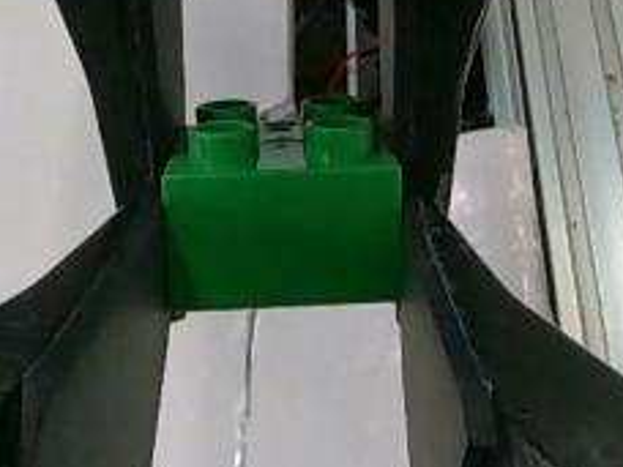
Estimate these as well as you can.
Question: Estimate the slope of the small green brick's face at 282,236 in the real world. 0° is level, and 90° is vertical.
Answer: 55 degrees.

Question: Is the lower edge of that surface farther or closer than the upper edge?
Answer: Farther.

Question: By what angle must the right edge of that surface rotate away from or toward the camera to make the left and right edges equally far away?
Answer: Turn it toward the camera by 2 degrees.

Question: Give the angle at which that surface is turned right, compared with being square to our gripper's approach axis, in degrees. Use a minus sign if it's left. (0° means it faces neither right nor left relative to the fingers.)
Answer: 6

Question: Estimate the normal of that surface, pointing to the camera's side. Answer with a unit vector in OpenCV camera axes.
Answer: [0.06, 0.35, -0.94]

